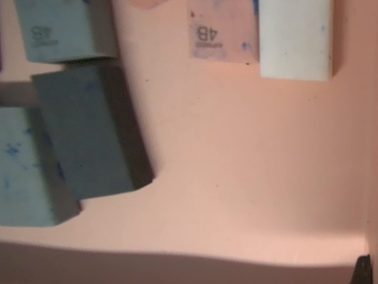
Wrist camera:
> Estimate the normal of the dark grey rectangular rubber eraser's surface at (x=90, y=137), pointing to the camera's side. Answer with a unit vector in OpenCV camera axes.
[-0.52, 0.29, -0.80]
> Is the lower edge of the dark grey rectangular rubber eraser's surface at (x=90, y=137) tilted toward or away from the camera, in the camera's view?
away from the camera
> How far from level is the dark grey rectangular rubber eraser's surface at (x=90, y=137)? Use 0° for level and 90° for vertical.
6 deg
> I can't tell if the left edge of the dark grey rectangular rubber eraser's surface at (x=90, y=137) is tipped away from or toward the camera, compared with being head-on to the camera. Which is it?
away from the camera
